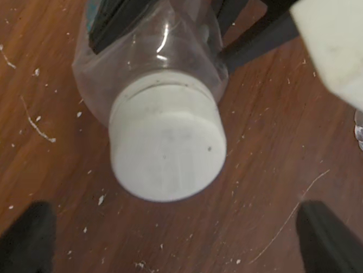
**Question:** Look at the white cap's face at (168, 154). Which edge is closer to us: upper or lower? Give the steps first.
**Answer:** Normal (right, down, forward): x=0.14, y=0.60, z=-0.79
Result: Upper.

